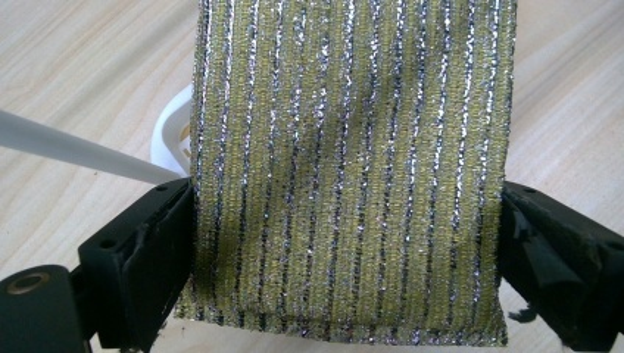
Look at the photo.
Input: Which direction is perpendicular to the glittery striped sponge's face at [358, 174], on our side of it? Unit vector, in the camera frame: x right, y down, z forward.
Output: x=-0.06, y=0.02, z=-1.00
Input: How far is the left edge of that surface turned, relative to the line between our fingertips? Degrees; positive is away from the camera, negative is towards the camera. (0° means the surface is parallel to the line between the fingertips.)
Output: 3
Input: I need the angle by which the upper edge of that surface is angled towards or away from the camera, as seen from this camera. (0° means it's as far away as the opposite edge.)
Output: towards by 1°
